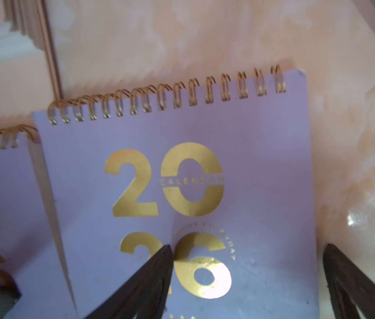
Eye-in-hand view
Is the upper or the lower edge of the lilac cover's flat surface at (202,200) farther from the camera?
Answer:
Lower.
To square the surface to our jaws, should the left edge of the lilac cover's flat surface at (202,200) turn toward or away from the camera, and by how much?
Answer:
Turn it 7° toward the camera.
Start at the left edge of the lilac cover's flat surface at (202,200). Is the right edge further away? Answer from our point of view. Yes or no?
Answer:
No.
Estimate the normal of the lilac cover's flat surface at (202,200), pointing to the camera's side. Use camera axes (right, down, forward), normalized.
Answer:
x=-0.42, y=0.16, z=-0.89
